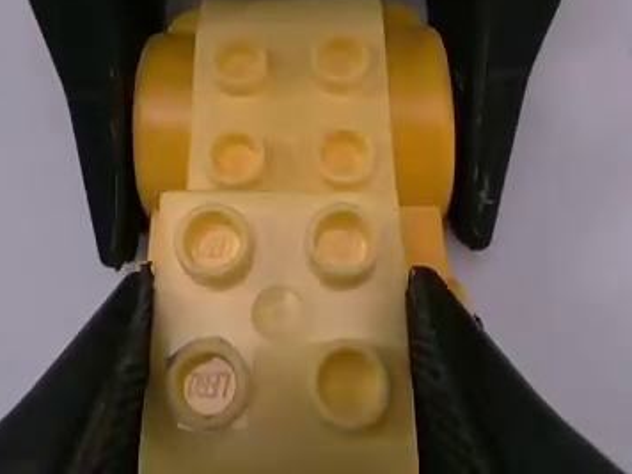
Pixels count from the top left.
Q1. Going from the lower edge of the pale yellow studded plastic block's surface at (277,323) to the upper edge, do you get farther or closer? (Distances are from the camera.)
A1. farther

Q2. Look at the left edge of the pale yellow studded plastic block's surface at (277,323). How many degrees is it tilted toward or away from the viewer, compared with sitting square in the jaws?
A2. 1° away

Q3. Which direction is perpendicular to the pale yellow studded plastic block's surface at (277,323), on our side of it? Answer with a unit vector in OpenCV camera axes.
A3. (0.02, -0.26, -0.97)

